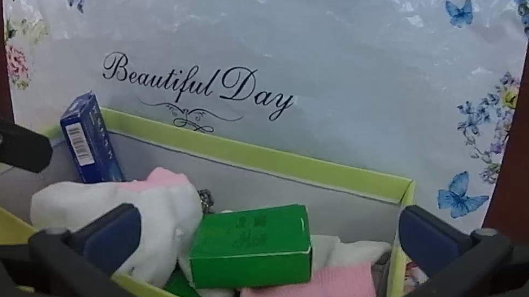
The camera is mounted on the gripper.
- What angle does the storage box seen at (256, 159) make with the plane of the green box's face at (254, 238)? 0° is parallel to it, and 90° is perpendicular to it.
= 12 degrees
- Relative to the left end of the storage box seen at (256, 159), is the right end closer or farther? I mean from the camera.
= Closer
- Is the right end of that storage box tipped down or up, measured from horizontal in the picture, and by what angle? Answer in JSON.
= {"direction": "down", "degrees": 14}
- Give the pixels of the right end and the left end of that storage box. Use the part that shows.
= (415, 194) and (99, 118)
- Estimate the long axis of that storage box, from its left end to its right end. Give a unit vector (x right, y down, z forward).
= [0.93, 0.21, -0.30]
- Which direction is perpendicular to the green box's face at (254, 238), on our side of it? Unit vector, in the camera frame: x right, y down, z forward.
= [-0.11, -0.94, -0.33]
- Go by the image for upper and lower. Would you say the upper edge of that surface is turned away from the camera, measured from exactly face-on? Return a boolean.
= True
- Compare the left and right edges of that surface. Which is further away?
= Left
